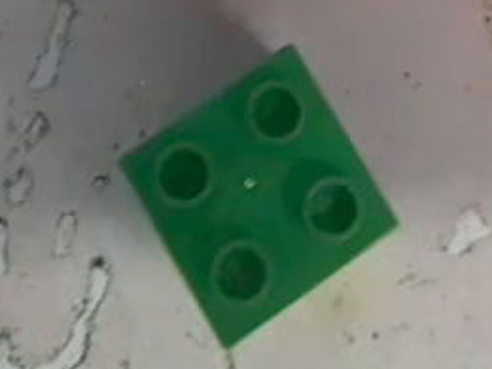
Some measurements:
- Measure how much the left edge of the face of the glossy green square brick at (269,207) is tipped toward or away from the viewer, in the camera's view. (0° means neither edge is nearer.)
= 1 degree away
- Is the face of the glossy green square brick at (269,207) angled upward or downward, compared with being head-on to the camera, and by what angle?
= 1 degree down
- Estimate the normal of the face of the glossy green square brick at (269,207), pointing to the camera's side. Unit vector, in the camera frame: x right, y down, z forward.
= [-0.03, -0.01, -1.00]
